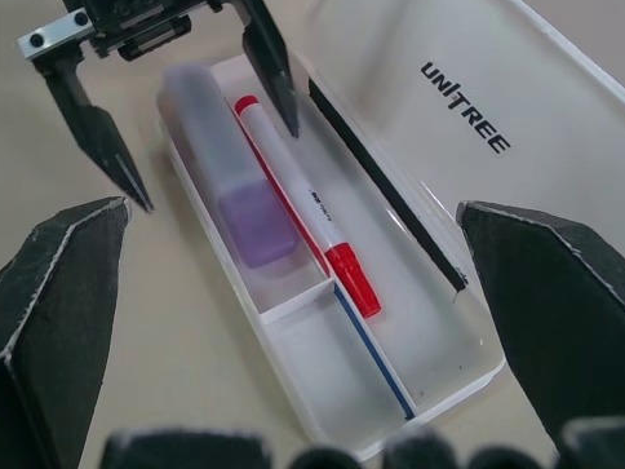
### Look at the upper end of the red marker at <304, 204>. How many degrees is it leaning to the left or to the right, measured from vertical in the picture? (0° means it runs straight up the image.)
31 deg left.

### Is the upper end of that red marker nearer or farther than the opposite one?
Farther.

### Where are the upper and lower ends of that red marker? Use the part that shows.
<241, 98> and <372, 315>

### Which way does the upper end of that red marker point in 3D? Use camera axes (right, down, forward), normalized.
[-0.47, -0.81, 0.35]

